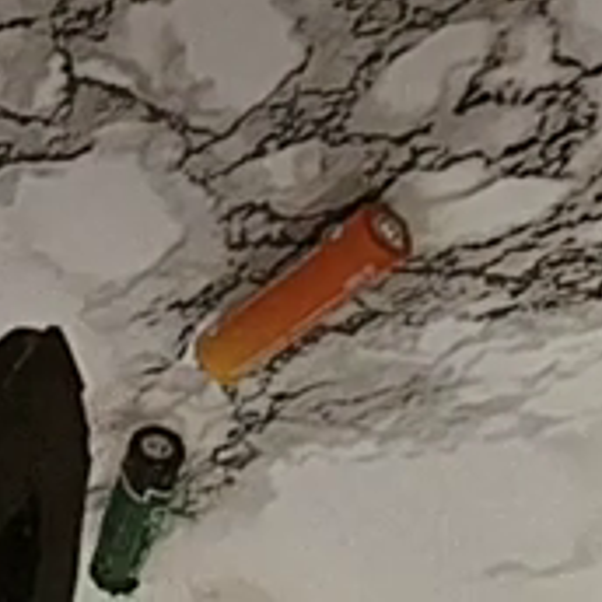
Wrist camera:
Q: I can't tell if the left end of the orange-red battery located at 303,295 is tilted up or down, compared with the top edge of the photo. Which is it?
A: down
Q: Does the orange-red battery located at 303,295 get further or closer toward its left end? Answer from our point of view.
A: further
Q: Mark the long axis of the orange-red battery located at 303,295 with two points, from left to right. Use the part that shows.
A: 205,370 and 400,218
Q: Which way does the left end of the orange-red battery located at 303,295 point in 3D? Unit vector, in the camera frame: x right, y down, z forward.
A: x=-0.63, y=0.51, z=0.59
